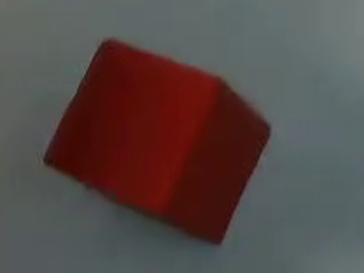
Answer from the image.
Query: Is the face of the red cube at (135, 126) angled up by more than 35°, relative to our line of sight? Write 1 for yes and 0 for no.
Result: 0
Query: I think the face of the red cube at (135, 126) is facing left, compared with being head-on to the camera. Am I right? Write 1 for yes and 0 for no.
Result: 1
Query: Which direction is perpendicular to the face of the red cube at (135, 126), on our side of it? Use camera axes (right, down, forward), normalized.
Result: x=-0.40, y=-0.33, z=-0.85
